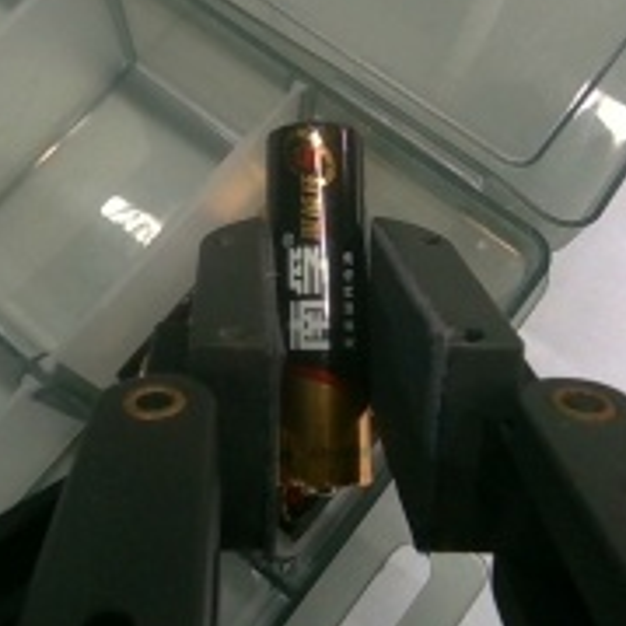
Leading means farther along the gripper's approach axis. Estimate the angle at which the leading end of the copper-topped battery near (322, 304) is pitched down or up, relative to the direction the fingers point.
67 degrees up.
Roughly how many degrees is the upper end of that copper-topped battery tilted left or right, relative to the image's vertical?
2 degrees left.
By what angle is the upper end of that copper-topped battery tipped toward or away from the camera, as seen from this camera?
1 degree away.
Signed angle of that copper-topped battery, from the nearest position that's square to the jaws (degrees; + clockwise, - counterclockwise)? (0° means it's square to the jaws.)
-2
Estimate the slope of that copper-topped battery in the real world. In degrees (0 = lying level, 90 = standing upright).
13 degrees.
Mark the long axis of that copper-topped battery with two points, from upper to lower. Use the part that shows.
(315, 123) and (330, 491)
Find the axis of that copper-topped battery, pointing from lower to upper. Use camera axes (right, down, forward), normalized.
(-0.04, -1.00, 0.01)
